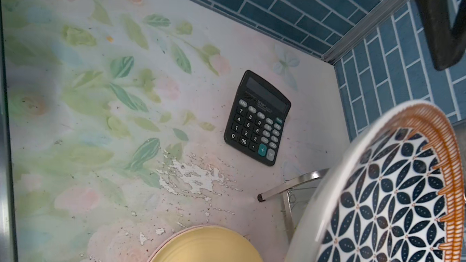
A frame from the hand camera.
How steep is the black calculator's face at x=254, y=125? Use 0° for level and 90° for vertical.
8°
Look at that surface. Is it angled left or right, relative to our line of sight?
Right
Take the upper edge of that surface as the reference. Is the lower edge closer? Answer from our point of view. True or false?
True
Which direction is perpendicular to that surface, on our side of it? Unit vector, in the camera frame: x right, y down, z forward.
x=0.44, y=-0.30, z=-0.85
